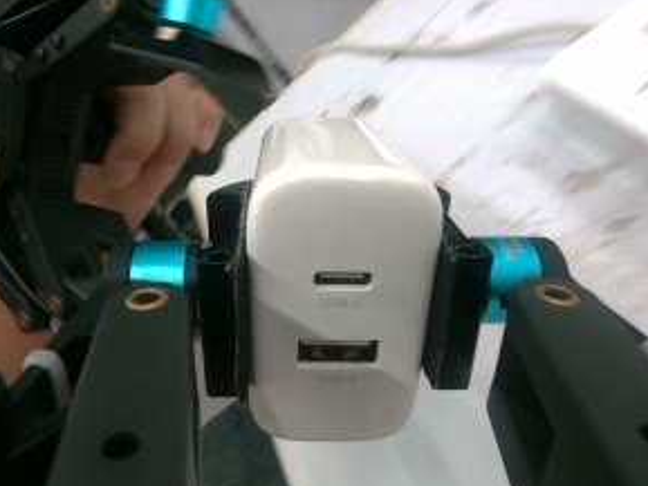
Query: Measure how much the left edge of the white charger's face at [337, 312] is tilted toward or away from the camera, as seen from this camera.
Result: Toward the camera by 6°
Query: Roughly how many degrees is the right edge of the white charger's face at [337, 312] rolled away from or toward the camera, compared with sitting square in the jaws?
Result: Toward the camera by 1°
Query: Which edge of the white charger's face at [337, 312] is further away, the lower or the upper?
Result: The lower edge
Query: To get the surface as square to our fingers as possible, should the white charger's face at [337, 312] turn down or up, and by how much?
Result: Turn it up by 2°
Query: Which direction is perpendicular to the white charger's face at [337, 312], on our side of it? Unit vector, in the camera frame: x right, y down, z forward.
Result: [0.07, 0.34, -0.94]
